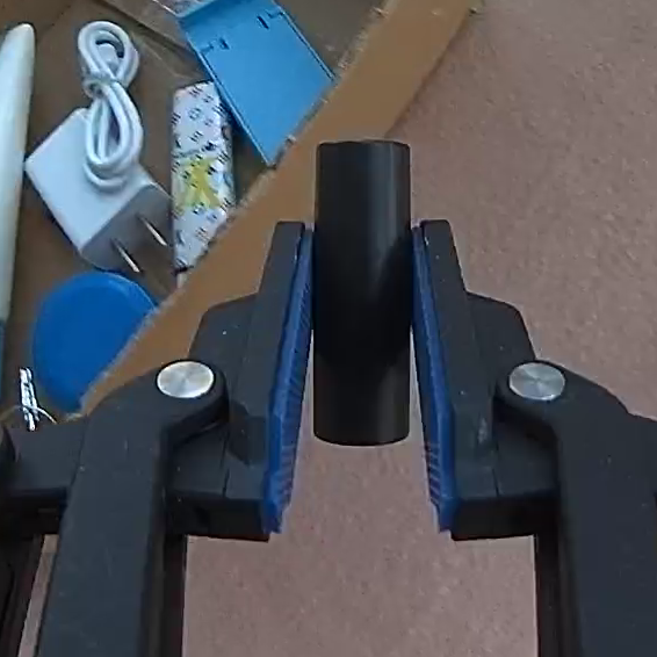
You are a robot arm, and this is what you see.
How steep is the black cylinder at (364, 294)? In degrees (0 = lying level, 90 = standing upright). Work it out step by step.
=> Ends: upper (364, 142); lower (363, 445)
Axis, lower to upper (right, down, forward): x=0.00, y=-0.98, z=-0.19
Up: x=-0.22, y=-0.15, z=-0.96
Result: 19°
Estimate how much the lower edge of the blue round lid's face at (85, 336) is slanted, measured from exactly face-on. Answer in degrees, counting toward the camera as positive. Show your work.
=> Normal (right, down, forward): x=-0.21, y=-0.16, z=-0.97
Result: 11
